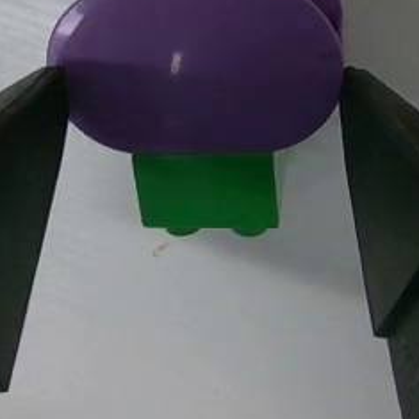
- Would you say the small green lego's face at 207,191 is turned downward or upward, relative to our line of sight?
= down
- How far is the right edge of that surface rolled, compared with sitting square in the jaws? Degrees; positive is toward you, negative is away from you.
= 4
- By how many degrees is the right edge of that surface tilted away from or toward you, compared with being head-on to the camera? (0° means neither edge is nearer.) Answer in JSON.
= {"direction": "toward", "degrees": 8}
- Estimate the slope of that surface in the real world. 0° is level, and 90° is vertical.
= 6°
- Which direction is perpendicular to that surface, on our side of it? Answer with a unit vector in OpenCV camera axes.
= [-0.10, 0.63, -0.77]
